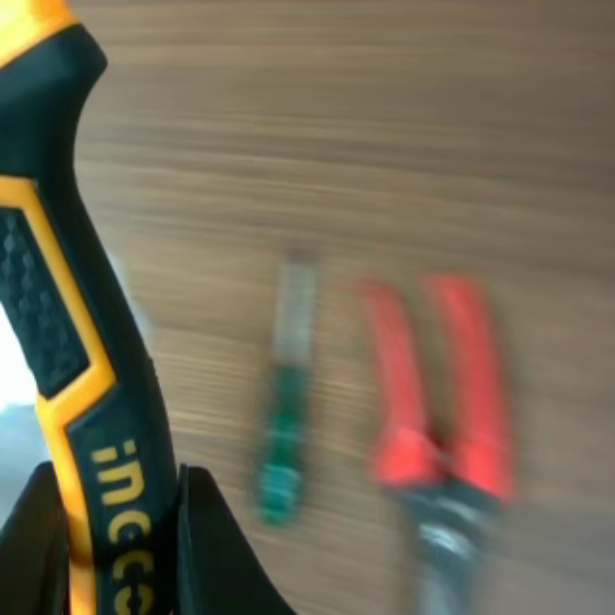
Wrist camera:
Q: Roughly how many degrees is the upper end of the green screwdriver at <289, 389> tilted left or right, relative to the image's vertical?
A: right by 4°
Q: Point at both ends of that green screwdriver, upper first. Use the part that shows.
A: <298, 260> and <278, 525>
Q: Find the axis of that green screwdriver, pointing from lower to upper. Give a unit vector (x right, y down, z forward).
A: [0.07, -0.98, 0.17]
